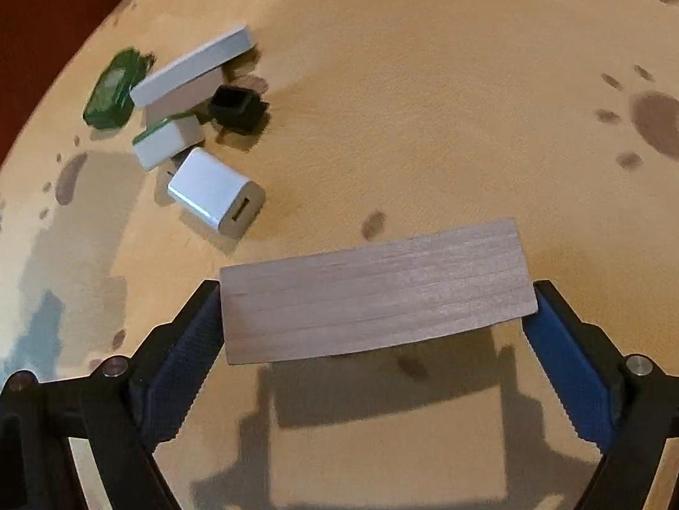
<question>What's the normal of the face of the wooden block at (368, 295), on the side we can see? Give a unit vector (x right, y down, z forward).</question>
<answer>(-0.13, -0.23, -0.96)</answer>
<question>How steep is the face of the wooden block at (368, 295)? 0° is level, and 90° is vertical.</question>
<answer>8 degrees.</answer>
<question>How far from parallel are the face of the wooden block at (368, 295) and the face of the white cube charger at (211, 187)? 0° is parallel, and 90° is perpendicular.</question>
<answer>9 degrees.</answer>
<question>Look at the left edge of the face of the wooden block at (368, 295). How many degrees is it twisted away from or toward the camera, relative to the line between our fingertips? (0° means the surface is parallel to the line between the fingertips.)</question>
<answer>Away by 2 degrees.</answer>
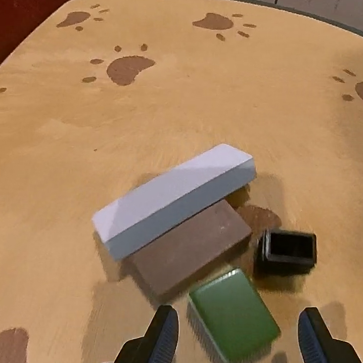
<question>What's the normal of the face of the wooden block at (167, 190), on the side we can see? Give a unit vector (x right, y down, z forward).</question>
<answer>(-0.26, -0.79, -0.56)</answer>
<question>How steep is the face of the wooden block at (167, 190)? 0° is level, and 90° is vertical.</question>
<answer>26 degrees.</answer>
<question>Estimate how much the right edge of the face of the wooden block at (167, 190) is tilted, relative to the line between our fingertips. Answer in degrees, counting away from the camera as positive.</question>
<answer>-9</answer>
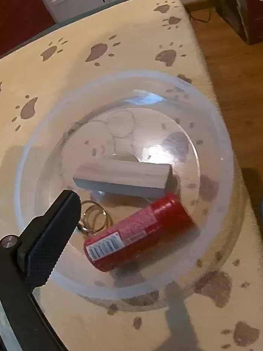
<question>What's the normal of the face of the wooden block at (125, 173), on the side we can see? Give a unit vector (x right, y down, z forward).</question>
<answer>(-0.24, -0.60, -0.76)</answer>
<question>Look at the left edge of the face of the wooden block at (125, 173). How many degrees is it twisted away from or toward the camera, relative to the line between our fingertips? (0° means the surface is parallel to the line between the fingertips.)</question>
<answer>Away by 7 degrees.</answer>
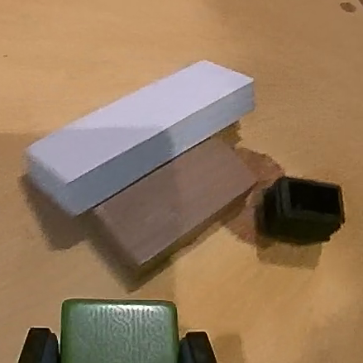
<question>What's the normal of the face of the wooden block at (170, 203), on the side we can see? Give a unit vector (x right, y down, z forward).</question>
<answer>(0.29, -0.47, -0.83)</answer>
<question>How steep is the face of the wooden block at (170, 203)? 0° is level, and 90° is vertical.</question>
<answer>0 degrees.</answer>
